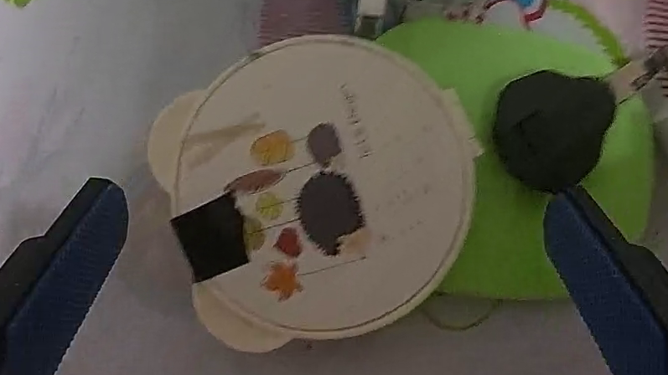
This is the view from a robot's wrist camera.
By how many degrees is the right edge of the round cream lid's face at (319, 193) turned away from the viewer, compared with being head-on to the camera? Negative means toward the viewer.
-11

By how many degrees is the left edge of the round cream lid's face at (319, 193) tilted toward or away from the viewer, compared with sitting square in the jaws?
10° away

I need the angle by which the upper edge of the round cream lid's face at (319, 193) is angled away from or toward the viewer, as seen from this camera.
3° away

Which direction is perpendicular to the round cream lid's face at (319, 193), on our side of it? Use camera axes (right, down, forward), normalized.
x=-0.16, y=-0.06, z=-0.98

